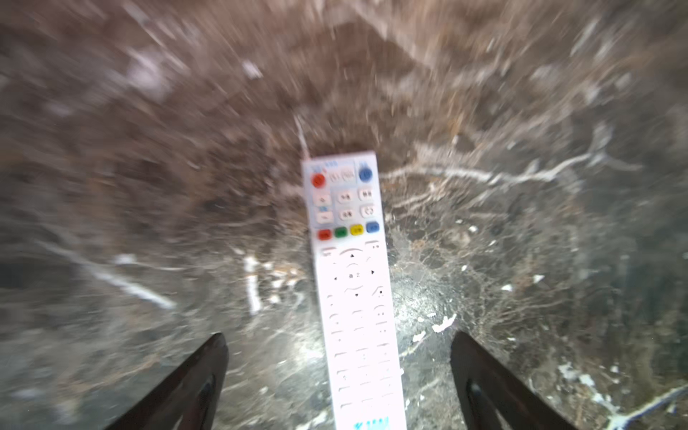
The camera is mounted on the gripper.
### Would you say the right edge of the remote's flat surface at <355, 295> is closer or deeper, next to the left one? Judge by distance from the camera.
Deeper.

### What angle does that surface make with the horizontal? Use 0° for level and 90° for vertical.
1 degree.

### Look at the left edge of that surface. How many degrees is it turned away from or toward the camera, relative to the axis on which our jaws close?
7 degrees toward the camera.

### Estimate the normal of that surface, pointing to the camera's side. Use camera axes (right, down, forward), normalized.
x=0.16, y=0.07, z=-0.99

